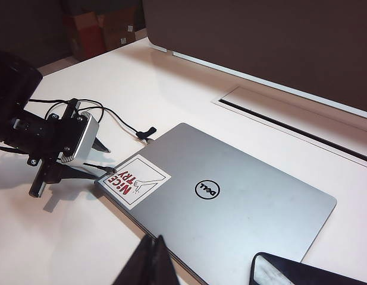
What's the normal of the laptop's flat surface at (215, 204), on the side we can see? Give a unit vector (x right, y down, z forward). x=-0.05, y=-0.76, z=-0.64
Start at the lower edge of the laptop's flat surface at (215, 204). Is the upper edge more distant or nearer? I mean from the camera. more distant
